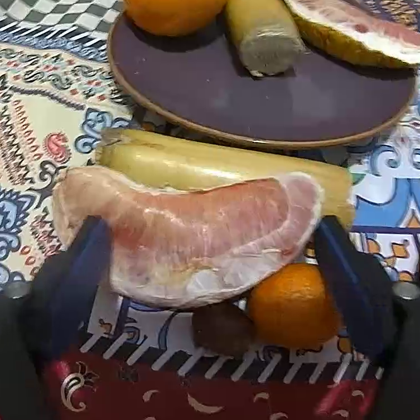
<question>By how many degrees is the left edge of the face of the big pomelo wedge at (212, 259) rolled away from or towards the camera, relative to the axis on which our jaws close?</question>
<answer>12 degrees away from the camera.</answer>
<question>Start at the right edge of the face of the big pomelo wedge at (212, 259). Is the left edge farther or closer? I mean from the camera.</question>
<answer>Farther.</answer>
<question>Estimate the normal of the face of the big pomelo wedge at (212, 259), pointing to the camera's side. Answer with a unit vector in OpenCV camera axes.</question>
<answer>[-0.20, -0.06, -0.98]</answer>
